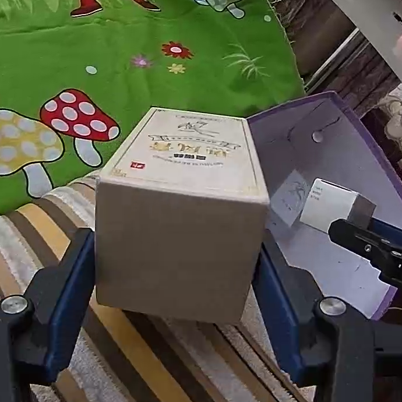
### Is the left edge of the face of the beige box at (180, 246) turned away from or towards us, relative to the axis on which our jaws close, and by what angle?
8° away.

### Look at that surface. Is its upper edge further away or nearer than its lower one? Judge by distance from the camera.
Nearer.

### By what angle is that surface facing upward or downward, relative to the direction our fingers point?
2° up.

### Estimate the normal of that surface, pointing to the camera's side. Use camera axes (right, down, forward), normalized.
(-0.05, 0.39, -0.92)

